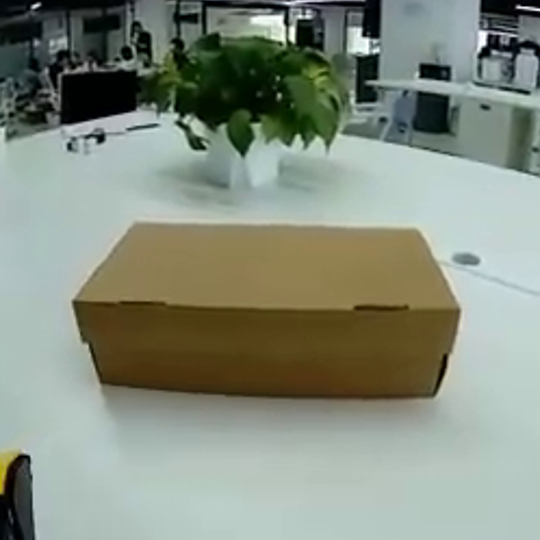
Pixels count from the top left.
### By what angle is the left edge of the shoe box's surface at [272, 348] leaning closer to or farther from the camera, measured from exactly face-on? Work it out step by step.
Normal (right, down, forward): (-0.08, 0.51, -0.85)
Result: 6 degrees farther.

